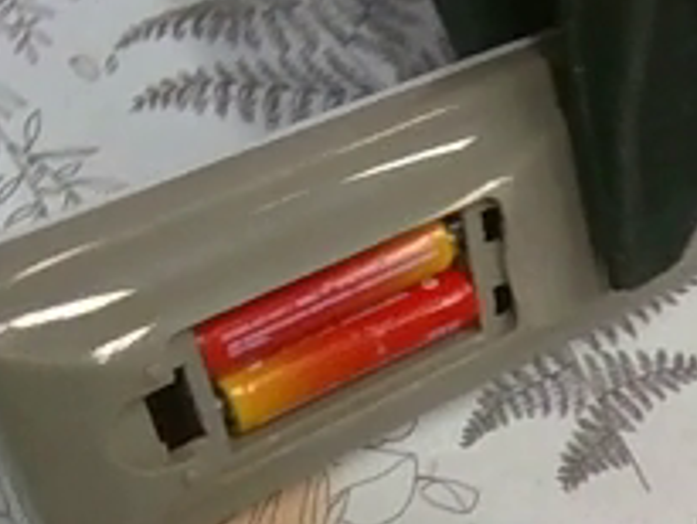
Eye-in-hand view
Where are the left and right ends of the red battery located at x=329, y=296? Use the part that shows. x=200, y=355 and x=457, y=239
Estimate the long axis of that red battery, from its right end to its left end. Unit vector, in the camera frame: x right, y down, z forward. [-0.85, 0.38, -0.37]
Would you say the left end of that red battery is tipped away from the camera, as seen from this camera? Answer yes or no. no
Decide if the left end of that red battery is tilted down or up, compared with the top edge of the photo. down
